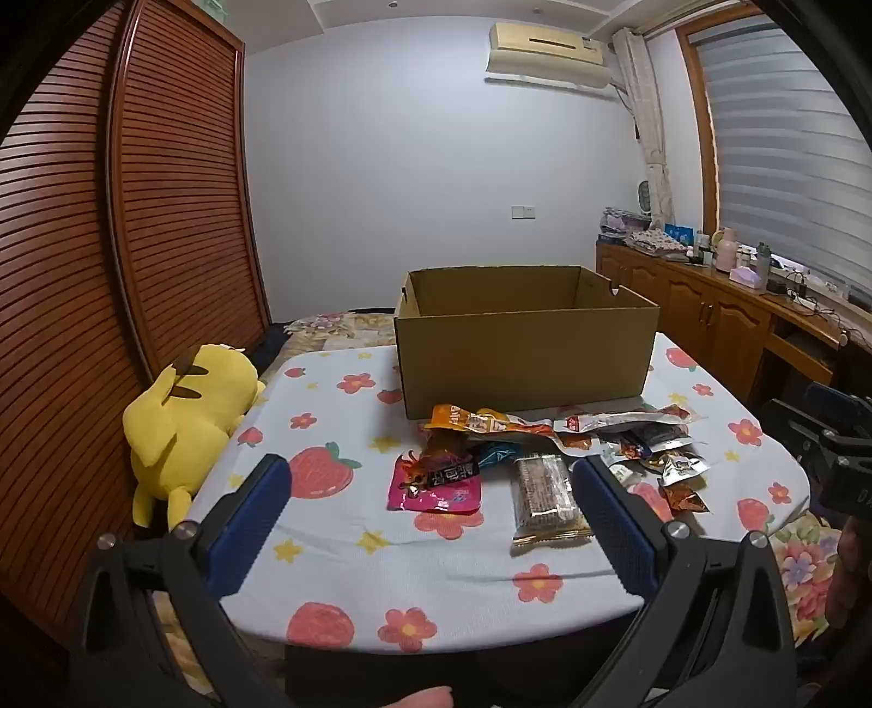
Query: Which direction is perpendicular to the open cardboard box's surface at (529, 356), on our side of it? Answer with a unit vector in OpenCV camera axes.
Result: [0.03, 0.46, -0.89]
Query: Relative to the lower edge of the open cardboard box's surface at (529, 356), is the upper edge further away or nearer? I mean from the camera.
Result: Nearer.
